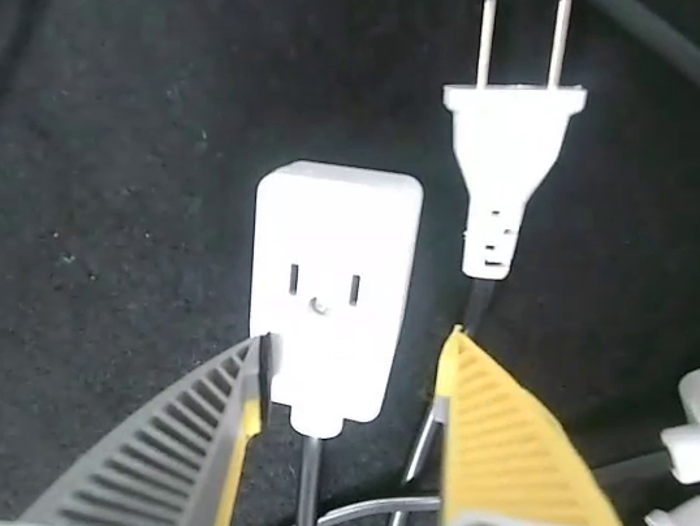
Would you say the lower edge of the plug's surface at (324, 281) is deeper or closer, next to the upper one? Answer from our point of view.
Deeper.
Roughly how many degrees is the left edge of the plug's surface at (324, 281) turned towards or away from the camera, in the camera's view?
9° away.
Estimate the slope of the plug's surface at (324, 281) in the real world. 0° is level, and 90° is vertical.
7°.
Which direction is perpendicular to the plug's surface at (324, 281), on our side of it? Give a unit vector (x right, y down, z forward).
(-0.10, 0.30, -0.95)
